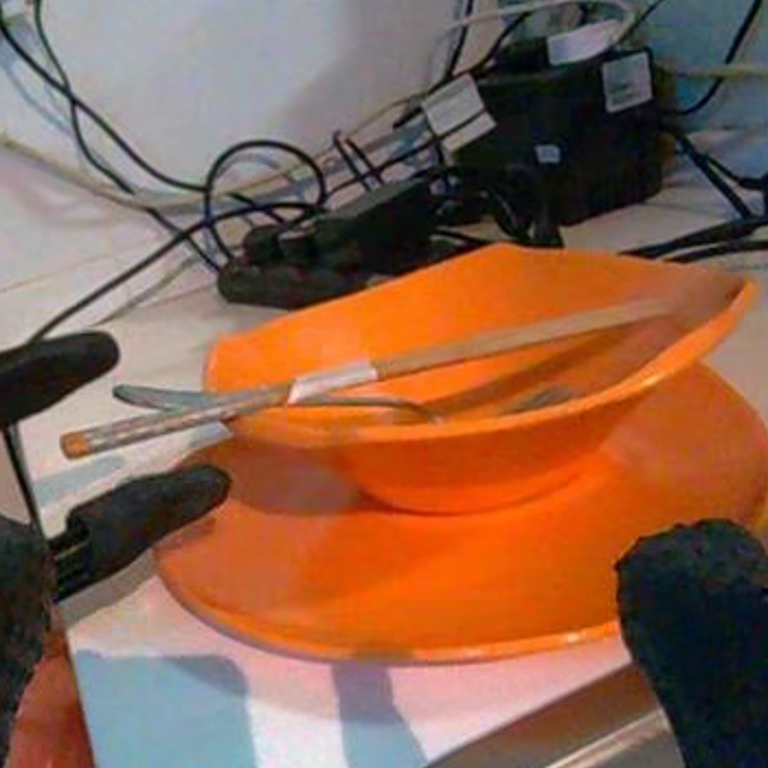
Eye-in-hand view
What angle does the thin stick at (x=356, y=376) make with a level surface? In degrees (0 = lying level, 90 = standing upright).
10°
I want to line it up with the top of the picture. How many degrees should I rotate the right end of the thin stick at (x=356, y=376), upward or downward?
turn it 14° downward
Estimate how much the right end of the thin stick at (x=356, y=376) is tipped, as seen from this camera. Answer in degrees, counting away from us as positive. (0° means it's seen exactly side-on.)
17
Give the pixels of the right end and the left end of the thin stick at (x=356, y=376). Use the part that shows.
(x=669, y=301) and (x=62, y=447)
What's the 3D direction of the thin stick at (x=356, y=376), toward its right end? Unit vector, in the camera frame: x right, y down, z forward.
x=0.93, y=-0.22, z=0.29
